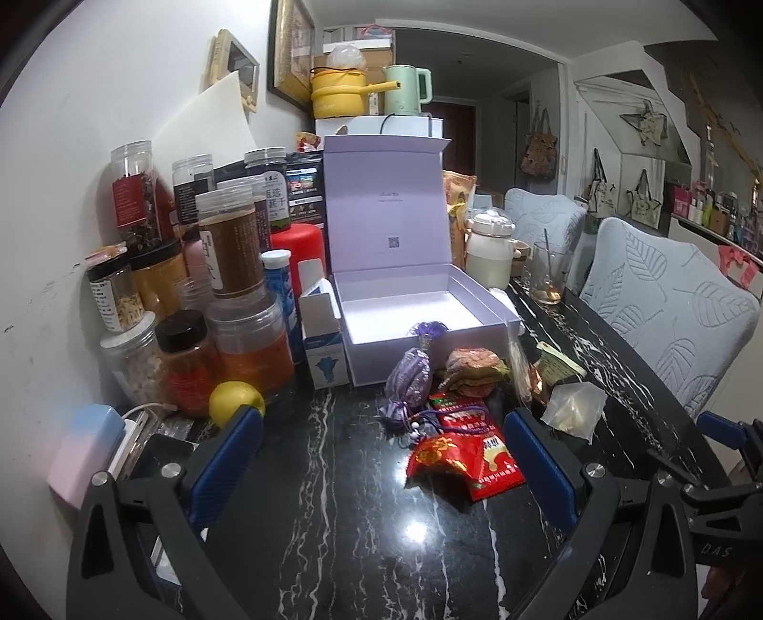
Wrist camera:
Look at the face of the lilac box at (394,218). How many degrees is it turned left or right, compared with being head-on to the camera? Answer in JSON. {"direction": "right", "degrees": 15}
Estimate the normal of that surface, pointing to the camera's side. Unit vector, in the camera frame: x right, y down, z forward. x=0.22, y=0.11, z=-0.97
